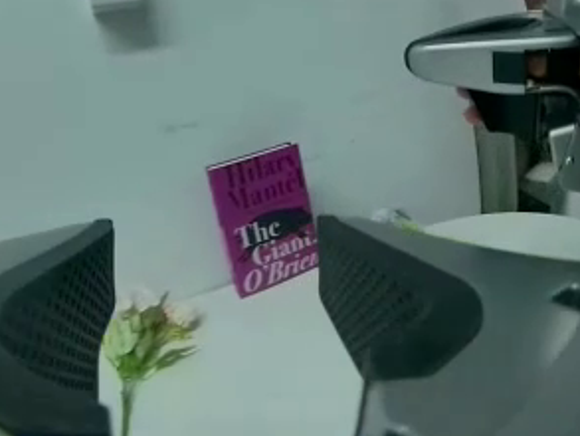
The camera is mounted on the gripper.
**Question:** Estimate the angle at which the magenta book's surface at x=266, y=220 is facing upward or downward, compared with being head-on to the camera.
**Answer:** 20 degrees down

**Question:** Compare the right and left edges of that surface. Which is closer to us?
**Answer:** Left

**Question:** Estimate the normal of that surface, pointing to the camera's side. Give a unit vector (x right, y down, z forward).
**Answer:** x=0.46, y=0.30, z=-0.83

